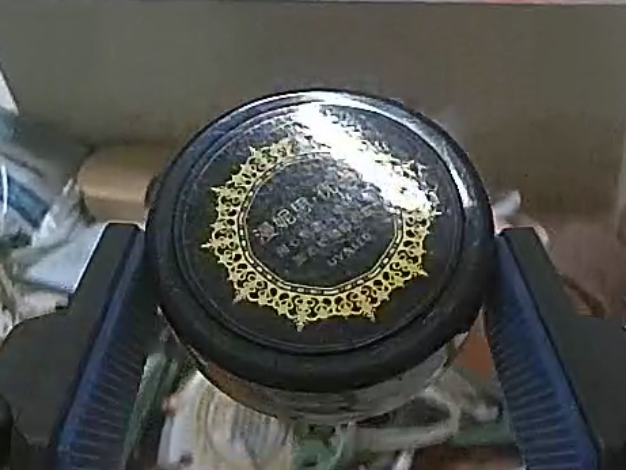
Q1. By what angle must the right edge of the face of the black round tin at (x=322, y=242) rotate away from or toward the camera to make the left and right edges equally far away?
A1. turn it 5 deg away from the camera

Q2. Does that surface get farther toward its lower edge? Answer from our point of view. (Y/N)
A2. N

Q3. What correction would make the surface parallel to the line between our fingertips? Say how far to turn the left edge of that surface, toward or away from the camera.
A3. turn it 4 deg toward the camera

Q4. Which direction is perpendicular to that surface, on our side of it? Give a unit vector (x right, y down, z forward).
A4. [-0.08, -0.46, -0.89]

